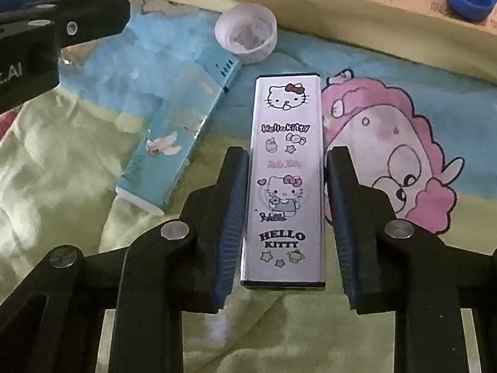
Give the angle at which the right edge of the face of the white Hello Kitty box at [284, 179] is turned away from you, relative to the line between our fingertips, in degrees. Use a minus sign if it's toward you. -3
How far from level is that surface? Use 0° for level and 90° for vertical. 3°
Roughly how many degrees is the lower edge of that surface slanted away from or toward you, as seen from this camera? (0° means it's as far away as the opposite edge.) 21° toward
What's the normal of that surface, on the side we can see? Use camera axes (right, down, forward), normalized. x=-0.14, y=-0.34, z=-0.93
